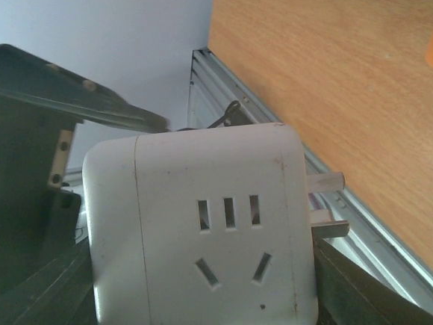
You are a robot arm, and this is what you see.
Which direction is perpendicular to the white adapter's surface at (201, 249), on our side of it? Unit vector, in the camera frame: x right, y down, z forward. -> [0.06, 0.03, -1.00]
